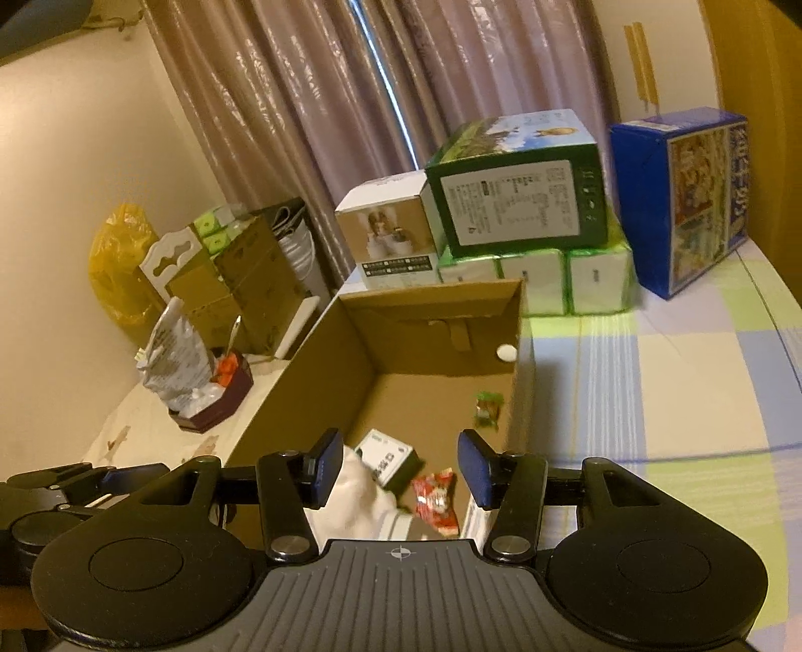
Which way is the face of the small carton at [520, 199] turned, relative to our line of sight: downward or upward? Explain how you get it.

Normal (right, down, forward): (-0.31, 0.63, -0.71)
Result: Down

